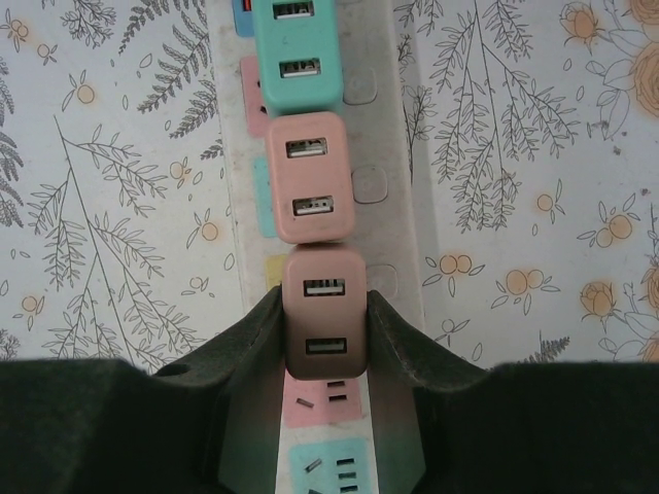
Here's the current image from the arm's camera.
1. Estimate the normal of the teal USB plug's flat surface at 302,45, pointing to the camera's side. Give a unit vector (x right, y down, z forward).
(0.05, 0.04, -1.00)
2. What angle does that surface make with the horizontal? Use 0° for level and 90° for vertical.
2°
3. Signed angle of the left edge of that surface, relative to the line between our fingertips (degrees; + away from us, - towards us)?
-3
